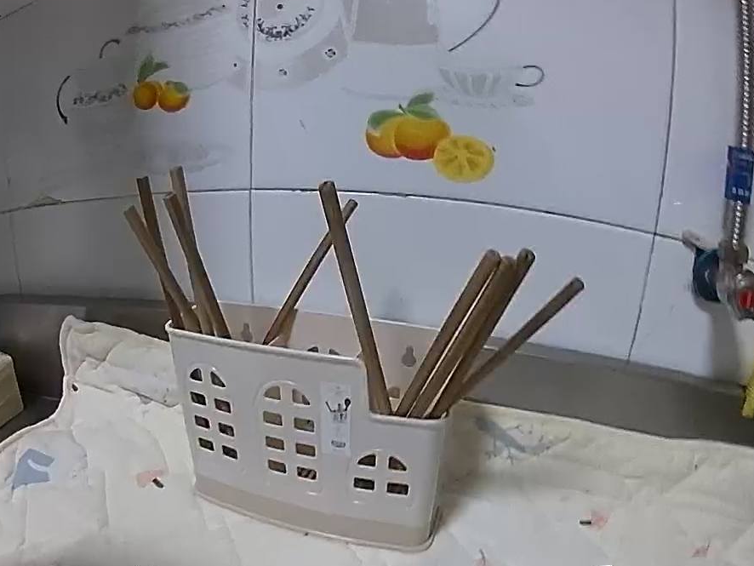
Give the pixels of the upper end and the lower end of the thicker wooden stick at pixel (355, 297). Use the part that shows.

(325, 181) and (385, 415)

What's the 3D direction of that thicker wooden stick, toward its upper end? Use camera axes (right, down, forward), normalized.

(-0.21, -0.89, -0.40)

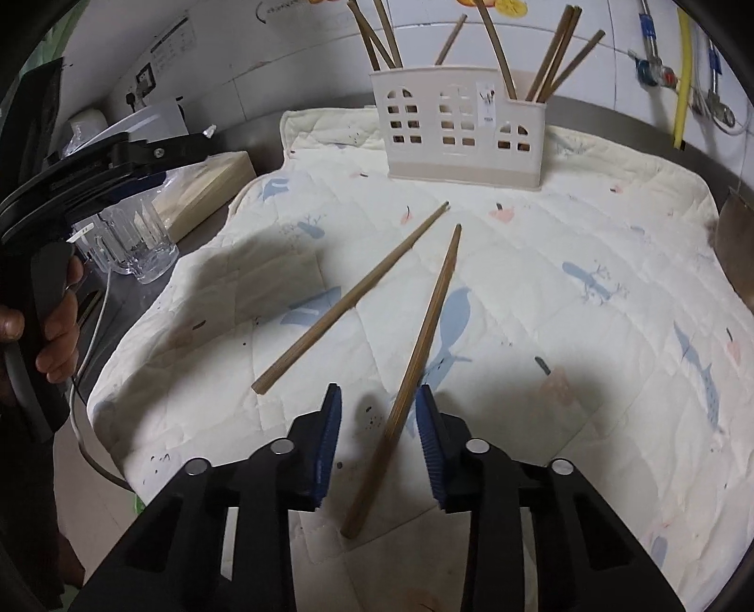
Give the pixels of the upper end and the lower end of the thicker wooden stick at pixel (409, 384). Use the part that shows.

(460, 225) and (347, 537)

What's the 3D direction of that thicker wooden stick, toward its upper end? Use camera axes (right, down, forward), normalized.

(0.36, -0.71, 0.61)

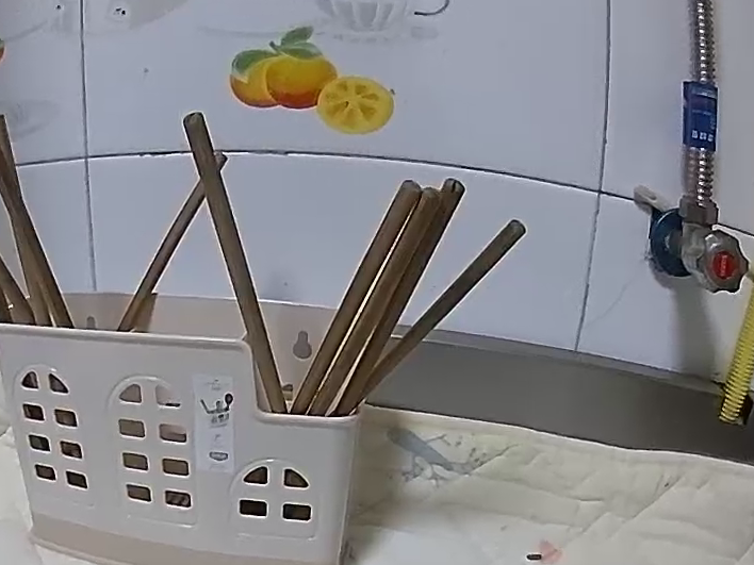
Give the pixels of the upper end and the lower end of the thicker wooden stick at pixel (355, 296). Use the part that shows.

(413, 181) and (295, 413)

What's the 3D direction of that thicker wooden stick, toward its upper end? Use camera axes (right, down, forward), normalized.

(0.38, -0.71, -0.59)

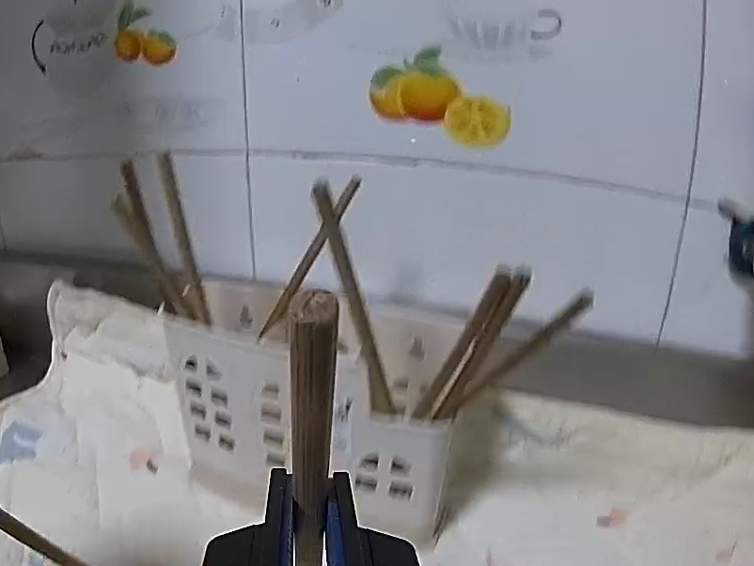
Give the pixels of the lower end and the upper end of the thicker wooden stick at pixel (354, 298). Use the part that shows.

(388, 415) and (317, 181)

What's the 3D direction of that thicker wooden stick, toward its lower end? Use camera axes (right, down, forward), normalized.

(0.23, 0.85, 0.47)

